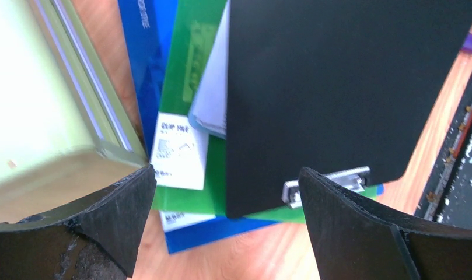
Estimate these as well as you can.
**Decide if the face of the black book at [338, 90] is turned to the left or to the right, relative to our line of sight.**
right

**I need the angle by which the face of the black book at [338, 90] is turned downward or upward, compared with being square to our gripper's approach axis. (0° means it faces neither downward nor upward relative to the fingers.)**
20° up

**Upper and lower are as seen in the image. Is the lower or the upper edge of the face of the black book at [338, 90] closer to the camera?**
upper

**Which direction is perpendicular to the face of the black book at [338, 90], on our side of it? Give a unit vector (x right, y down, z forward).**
[0.30, 0.49, -0.82]

